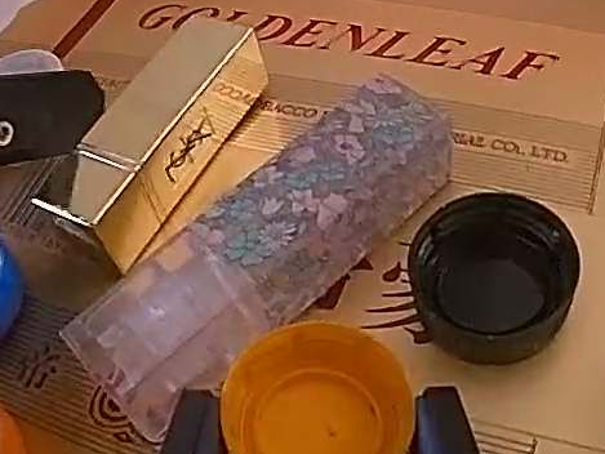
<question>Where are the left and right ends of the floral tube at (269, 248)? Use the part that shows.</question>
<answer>(97, 385) and (441, 110)</answer>
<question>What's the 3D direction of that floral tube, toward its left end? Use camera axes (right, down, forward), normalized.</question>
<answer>[-0.75, 0.60, -0.28]</answer>
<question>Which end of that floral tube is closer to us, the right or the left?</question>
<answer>the left end</answer>
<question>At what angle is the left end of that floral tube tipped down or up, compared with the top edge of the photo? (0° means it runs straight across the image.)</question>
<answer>down by 39°</answer>
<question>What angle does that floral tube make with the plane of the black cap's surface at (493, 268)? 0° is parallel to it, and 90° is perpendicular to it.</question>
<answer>16°</answer>
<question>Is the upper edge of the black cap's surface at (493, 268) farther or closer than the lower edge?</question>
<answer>farther</answer>
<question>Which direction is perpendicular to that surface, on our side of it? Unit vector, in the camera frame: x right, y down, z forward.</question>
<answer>[-0.25, -0.29, -0.92]</answer>
